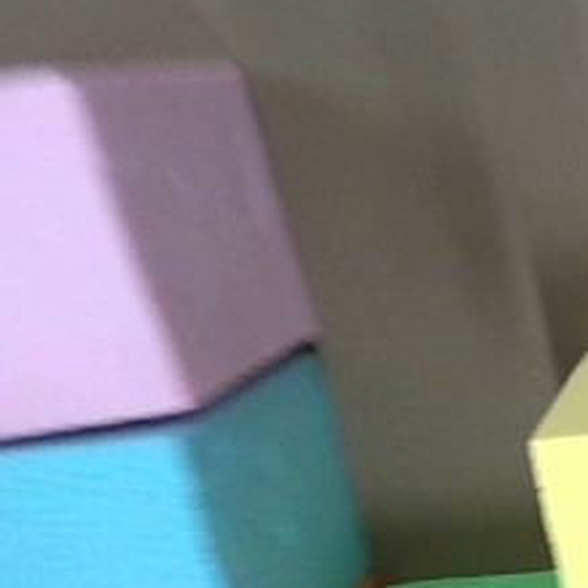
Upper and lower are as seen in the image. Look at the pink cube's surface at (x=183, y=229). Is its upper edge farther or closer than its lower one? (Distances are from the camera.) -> Farther.
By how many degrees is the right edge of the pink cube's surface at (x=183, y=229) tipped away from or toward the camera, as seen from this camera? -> Away by 59°.
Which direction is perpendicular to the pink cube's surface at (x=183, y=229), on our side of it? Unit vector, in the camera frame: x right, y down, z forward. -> [0.88, -0.17, -0.45]
